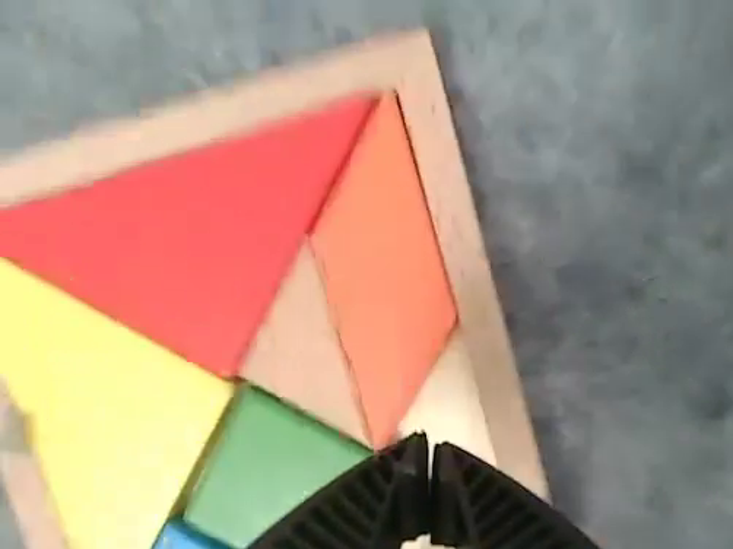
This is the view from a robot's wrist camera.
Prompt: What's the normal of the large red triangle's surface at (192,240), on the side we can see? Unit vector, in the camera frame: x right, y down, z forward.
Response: (-0.23, 0.00, -0.97)

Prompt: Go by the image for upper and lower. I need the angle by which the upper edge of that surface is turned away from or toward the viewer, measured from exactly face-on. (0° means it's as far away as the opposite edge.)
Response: 2 degrees away from the viewer.

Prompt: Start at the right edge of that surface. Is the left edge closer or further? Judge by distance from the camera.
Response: Further.

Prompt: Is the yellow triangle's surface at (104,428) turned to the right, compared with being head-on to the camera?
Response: Nope.

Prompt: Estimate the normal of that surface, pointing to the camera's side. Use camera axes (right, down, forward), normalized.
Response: (-0.24, 0.04, -0.97)

